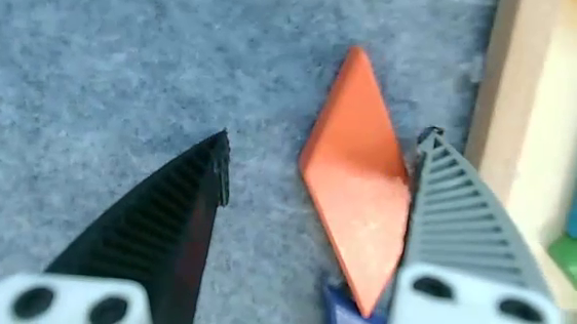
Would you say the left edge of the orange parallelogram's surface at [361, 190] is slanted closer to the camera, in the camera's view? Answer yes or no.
Yes.
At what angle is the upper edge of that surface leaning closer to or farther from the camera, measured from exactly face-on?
28 degrees closer to the camera.
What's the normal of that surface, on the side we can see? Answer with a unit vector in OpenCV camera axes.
(0.13, 0.40, -0.91)
